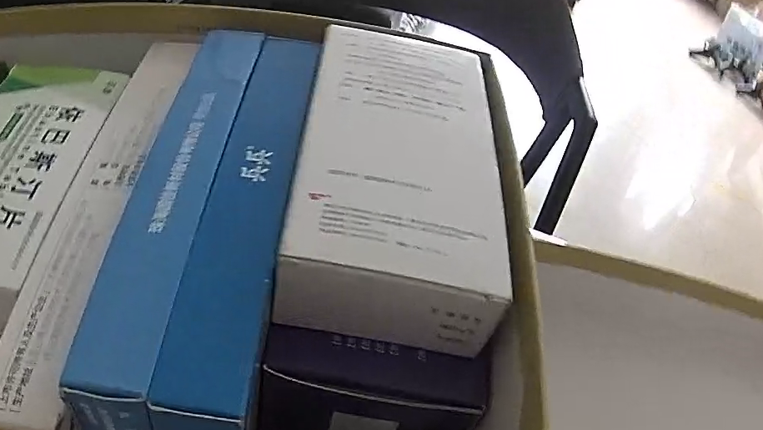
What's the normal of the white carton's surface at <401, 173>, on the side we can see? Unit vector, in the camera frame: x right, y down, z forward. (0.20, -0.70, -0.68)
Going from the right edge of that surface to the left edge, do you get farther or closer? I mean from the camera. closer
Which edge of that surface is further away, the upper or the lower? upper
